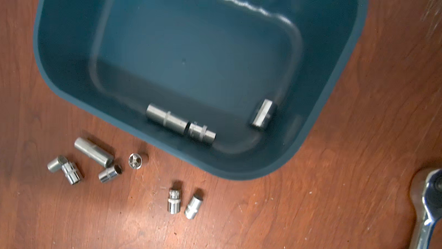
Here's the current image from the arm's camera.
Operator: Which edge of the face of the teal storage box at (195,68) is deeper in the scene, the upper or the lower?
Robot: upper
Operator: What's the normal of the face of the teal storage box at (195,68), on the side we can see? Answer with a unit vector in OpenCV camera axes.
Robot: (0.00, -0.08, -1.00)
